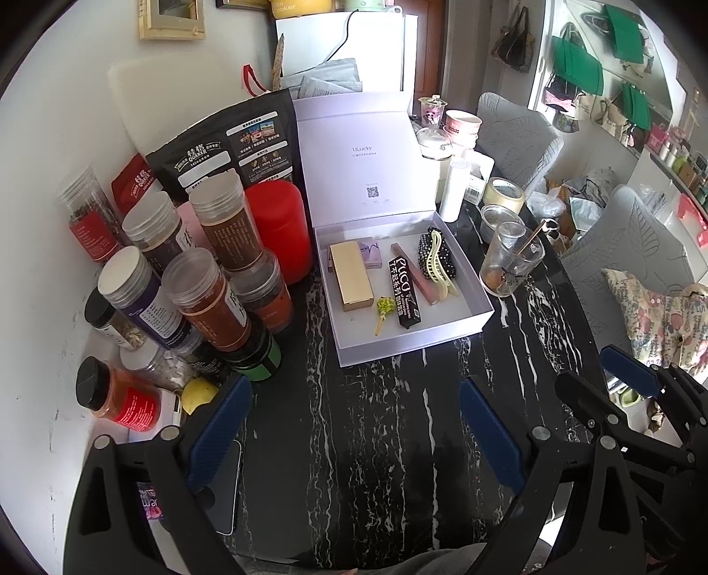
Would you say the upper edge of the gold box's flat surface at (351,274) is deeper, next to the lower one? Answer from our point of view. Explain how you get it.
Normal (right, down, forward): x=0.04, y=-0.39, z=-0.92
Result: yes

